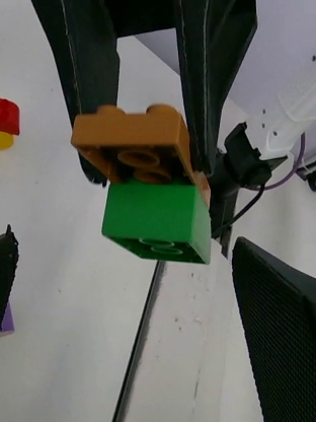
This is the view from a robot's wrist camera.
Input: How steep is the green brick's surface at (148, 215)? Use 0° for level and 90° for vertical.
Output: 57°
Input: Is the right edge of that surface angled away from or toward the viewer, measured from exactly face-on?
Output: Toward
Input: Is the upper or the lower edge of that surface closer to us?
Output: The lower edge
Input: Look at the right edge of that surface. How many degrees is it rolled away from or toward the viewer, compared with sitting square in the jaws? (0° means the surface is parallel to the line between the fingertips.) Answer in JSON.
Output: {"direction": "toward", "degrees": 19}
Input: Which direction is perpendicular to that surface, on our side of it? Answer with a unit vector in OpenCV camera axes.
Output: [-0.29, -0.24, -0.93]
